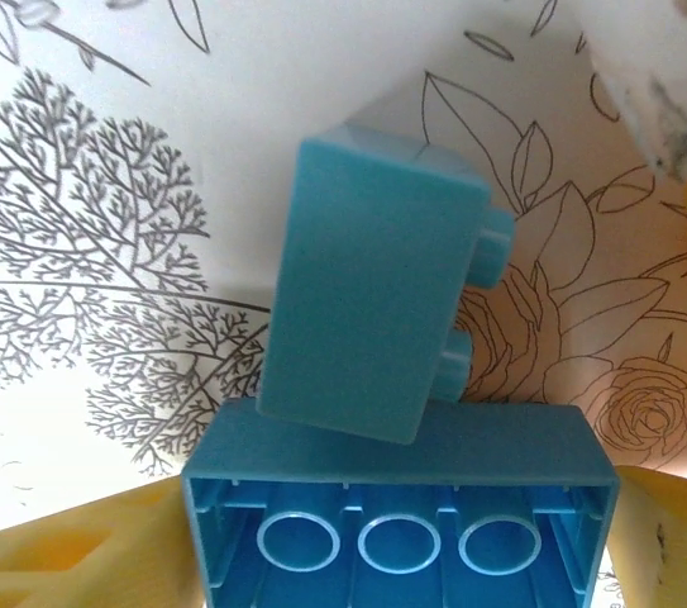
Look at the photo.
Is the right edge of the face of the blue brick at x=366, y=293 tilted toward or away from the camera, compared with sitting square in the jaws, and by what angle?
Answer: Toward by 1°
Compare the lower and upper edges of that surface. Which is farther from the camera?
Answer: Lower
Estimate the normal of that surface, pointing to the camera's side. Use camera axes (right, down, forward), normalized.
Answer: x=-0.13, y=0.38, z=-0.92
